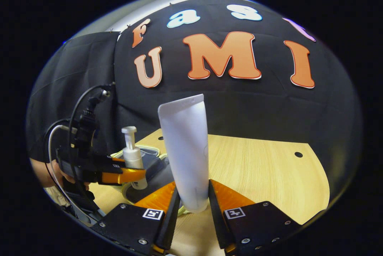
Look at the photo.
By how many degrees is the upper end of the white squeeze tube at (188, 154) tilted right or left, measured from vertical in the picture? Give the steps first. Ends: upper (182, 95); lower (196, 213)
Result: Left by 7°.
